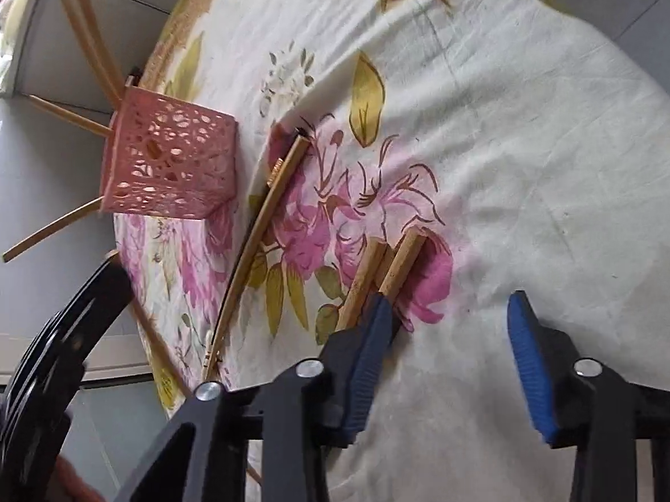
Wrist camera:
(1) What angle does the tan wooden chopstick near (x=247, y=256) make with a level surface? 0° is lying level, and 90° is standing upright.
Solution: 0 deg.
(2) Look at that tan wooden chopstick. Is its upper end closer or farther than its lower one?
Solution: Closer.
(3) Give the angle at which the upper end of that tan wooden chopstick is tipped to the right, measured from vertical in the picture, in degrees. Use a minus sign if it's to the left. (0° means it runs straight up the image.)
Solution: 22
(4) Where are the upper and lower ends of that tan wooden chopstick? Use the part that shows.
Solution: (x=304, y=137) and (x=206, y=381)
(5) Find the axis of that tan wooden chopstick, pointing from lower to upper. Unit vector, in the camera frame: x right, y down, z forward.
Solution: (0.46, -0.76, -0.46)
